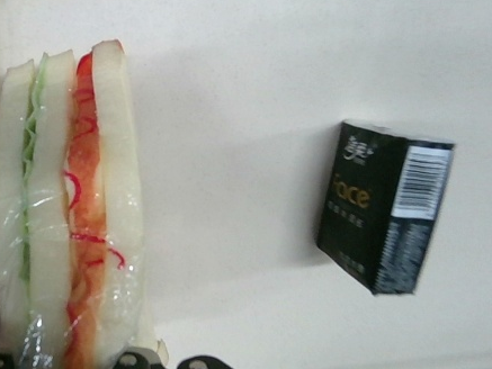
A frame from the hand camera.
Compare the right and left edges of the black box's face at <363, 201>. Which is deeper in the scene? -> left
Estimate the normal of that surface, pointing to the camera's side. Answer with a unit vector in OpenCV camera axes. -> x=-0.91, y=-0.06, z=-0.41
